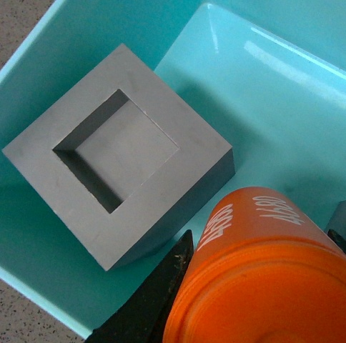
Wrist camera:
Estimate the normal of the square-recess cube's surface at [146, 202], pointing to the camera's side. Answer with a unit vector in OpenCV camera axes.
[-0.26, -0.20, -0.95]
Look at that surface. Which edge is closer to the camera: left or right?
The right edge
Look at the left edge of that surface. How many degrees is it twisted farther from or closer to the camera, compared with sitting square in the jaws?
4 degrees farther from the camera
